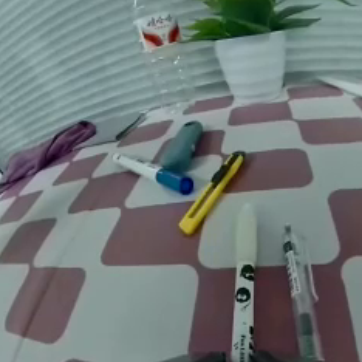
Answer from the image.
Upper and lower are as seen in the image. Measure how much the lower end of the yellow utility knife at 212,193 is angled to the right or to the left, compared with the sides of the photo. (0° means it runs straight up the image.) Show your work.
Ends: lower 184,234; upper 242,152
Result: 35° left
